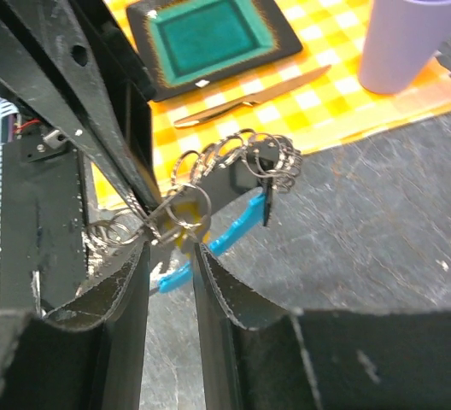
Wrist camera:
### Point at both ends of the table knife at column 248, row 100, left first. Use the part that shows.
column 174, row 127 and column 331, row 70

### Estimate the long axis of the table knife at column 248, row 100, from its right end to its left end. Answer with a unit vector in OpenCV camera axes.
x=-0.94, y=0.33, z=-0.07

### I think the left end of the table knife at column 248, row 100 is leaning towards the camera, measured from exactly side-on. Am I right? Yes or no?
yes

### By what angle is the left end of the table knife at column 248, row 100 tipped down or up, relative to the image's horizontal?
20 degrees down

